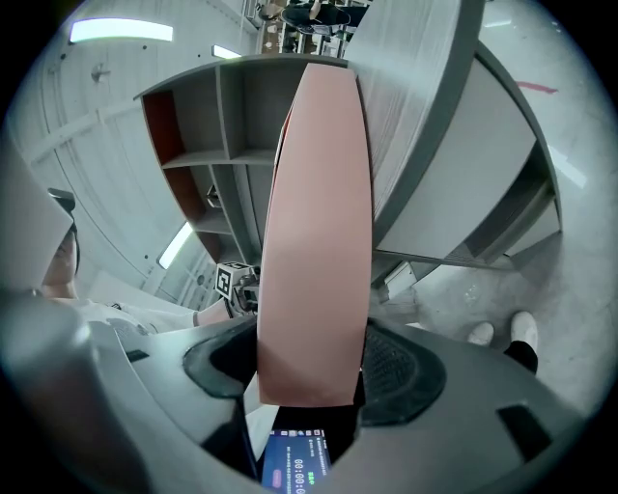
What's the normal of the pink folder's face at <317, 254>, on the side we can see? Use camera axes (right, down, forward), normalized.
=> [0.06, -0.13, -0.99]
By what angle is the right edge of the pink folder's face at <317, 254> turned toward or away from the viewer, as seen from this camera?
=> Away from the viewer by 7 degrees
